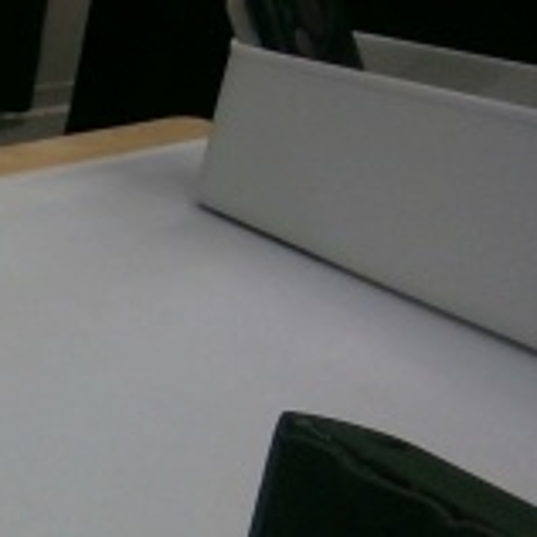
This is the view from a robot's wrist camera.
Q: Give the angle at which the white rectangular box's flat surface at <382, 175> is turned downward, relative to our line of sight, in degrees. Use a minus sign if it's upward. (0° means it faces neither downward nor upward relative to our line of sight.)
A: 10
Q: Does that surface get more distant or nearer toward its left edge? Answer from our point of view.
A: more distant
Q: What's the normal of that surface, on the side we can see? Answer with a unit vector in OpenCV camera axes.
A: (-0.58, 0.21, -0.79)
